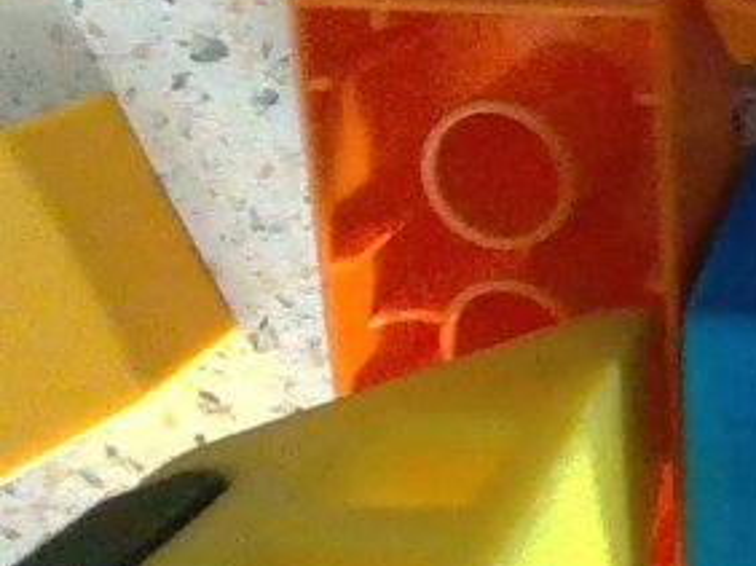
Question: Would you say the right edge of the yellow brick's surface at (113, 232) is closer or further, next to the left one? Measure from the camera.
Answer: further

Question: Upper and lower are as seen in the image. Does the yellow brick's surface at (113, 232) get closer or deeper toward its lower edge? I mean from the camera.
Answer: closer

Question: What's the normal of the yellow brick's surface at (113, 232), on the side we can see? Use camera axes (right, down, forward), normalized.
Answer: (0.68, -0.21, -0.70)

